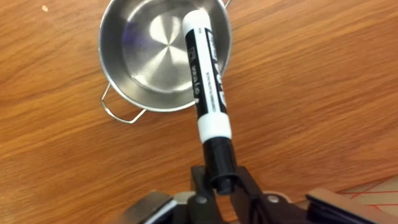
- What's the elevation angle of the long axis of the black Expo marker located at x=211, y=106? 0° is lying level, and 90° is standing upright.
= 40 degrees
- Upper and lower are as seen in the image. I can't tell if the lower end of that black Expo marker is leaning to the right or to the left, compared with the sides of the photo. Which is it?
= Right
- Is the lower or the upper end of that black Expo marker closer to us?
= Lower
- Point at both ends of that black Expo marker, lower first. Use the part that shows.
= x=226, y=194 and x=195, y=10
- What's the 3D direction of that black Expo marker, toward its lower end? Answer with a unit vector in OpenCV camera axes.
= [0.14, 0.87, -0.47]
